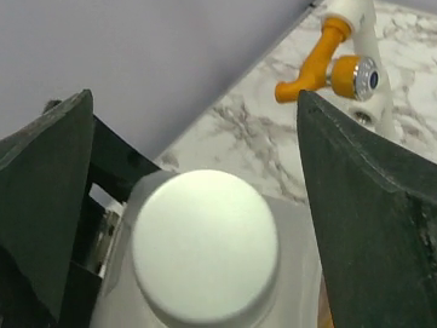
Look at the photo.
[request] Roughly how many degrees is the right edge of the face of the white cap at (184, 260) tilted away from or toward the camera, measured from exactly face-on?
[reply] 8° toward
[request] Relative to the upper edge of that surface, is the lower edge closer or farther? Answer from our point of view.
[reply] closer
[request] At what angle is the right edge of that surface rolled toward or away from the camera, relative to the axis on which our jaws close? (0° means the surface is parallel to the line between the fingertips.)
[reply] 4° toward
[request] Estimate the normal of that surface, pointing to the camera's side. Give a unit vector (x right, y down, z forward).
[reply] (-0.07, -0.44, -0.89)
